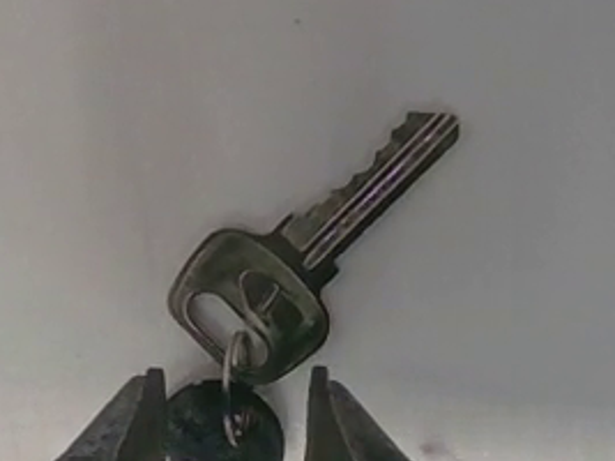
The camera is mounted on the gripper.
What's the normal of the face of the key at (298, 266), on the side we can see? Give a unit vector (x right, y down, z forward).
[-0.10, 0.15, -0.98]
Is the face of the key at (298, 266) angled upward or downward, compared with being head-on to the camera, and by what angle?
Down by 11 deg.
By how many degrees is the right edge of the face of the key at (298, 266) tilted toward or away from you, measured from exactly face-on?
Toward by 6 deg.
